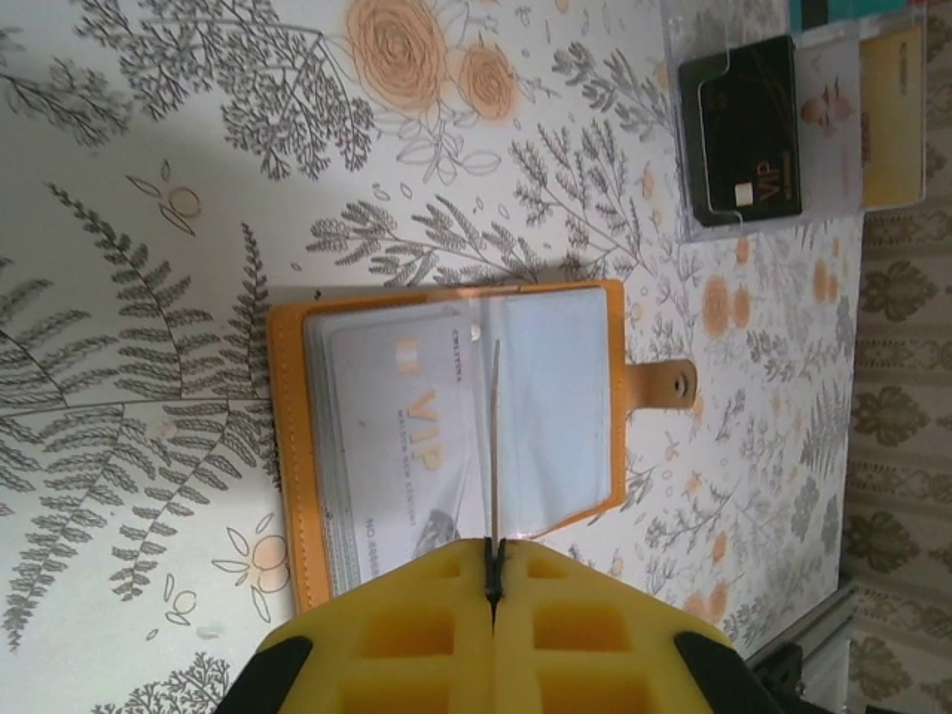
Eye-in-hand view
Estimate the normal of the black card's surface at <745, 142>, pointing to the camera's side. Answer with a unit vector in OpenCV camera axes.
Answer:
(-0.42, 0.35, -0.84)
